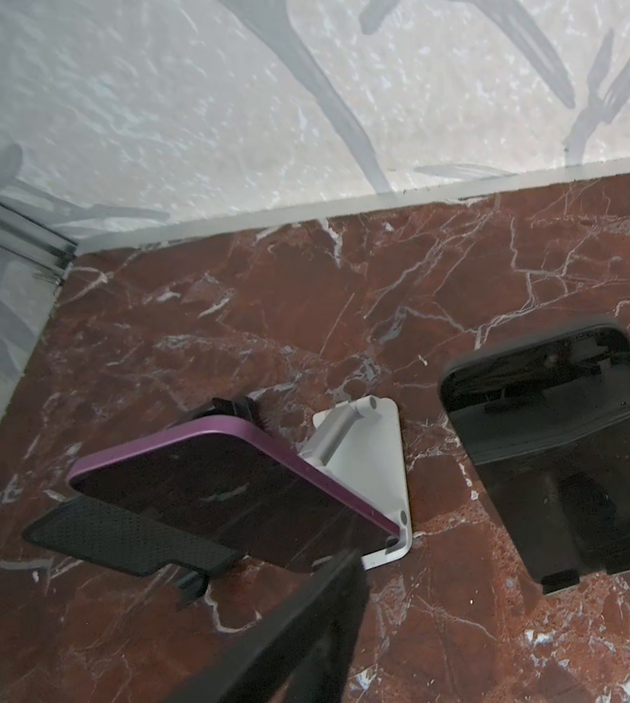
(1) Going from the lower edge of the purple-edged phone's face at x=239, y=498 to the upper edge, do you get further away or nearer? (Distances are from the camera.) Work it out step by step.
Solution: Normal (right, down, forward): (-0.15, 0.72, -0.68)
Result: Nearer.
